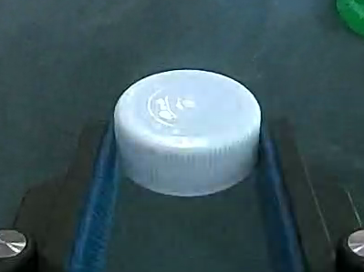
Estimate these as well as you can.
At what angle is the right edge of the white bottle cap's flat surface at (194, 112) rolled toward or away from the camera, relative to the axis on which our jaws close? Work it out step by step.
Normal (right, down, forward): [0.06, -0.66, -0.75]
Line between the fingertips: [1.00, 0.00, 0.02]
Result: 2° away
